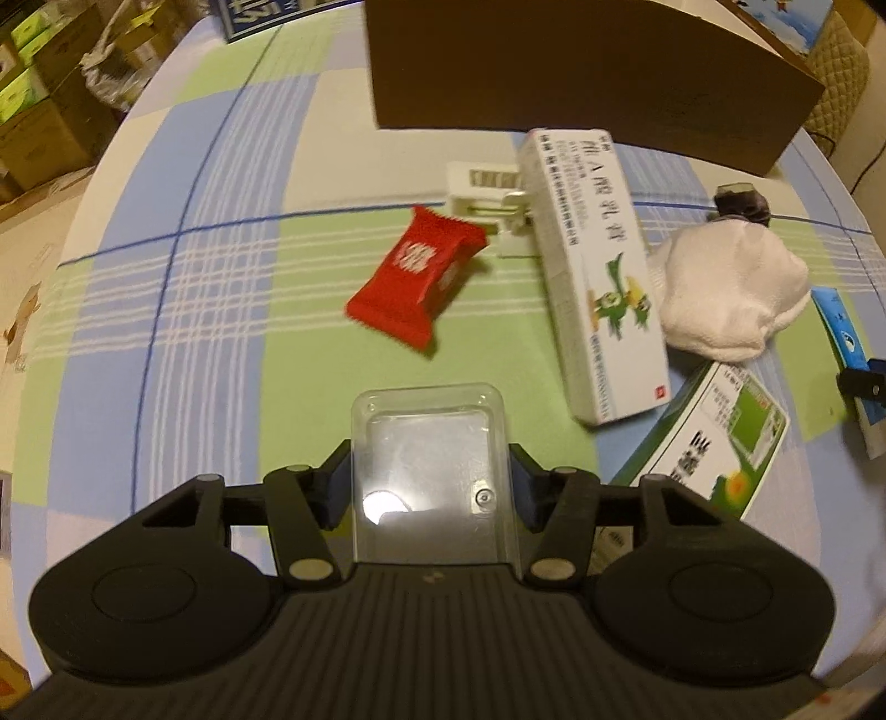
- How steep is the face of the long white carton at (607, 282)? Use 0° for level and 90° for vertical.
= 20°
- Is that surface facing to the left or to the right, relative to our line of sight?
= right
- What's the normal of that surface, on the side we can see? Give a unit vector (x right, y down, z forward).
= [0.10, -0.02, -1.00]
